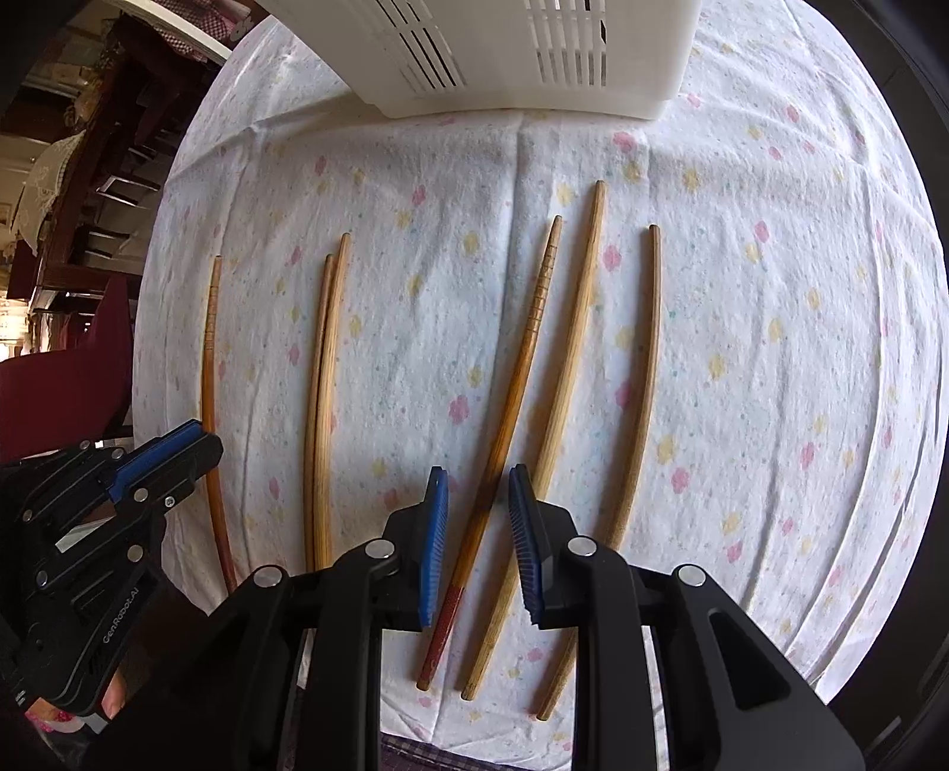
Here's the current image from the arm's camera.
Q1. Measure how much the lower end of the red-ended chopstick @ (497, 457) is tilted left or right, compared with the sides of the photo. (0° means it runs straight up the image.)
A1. left by 16°

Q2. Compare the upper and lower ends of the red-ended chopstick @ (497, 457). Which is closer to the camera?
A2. the upper end

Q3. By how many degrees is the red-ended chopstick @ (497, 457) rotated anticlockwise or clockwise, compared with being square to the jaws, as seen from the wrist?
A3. clockwise by 15°

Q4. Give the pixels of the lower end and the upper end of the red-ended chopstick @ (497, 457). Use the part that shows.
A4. (422, 690) and (559, 216)

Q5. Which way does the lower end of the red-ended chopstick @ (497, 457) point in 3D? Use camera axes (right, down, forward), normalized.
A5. [-0.25, 0.96, 0.09]

